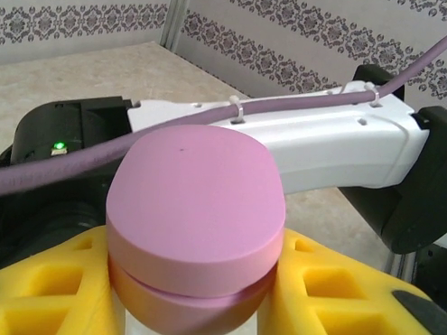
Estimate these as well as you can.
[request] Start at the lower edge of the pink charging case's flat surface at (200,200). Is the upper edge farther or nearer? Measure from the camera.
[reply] Farther.
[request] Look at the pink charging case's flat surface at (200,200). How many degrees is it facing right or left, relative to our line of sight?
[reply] Right by 5°.
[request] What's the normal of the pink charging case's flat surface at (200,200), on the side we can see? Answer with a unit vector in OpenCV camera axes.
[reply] (0.09, -0.78, -0.61)
